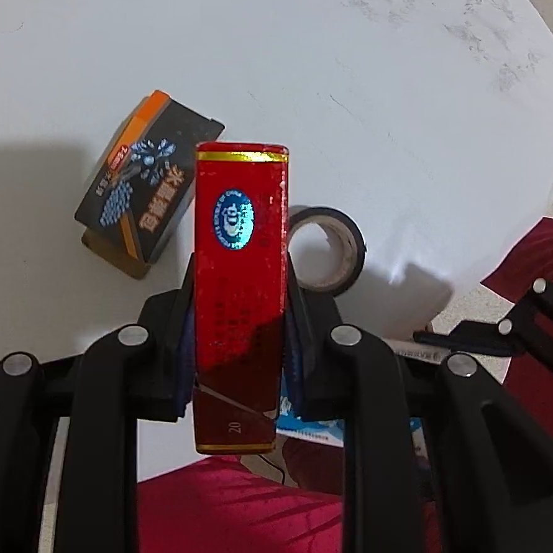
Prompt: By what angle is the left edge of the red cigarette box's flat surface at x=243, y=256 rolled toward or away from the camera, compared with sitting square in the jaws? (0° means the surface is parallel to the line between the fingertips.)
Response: 1 deg away.

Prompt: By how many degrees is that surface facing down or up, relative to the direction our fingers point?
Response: 20 deg up.

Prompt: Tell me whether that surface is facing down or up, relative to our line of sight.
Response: Down.

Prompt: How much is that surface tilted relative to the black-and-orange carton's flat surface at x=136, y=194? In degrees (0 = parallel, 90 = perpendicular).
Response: 8 deg.

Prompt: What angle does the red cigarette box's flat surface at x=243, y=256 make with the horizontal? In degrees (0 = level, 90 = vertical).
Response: 9 deg.

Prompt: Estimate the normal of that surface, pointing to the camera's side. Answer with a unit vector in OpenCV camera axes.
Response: (0.09, 0.20, -0.97)

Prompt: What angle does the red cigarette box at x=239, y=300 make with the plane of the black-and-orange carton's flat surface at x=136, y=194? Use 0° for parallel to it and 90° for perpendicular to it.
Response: 9 deg.

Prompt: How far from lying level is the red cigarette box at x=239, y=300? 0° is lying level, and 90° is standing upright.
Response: 9 deg.

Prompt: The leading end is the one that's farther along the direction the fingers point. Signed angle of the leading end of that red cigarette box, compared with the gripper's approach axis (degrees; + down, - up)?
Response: -71

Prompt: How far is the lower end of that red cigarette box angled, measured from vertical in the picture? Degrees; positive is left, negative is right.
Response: 1

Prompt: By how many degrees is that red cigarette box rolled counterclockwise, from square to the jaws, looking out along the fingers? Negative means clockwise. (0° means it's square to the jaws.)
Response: -1

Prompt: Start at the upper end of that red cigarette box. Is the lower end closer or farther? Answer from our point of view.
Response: Farther.

